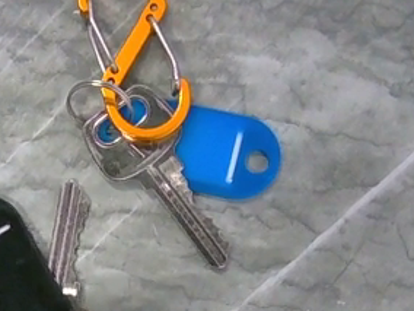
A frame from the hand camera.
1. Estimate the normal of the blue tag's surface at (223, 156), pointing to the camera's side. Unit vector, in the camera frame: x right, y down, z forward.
(0.15, -0.13, -0.98)
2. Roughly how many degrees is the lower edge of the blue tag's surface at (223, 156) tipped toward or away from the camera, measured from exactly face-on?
toward the camera by 7 degrees
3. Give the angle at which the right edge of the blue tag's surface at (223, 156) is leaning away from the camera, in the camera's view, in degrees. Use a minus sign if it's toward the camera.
10
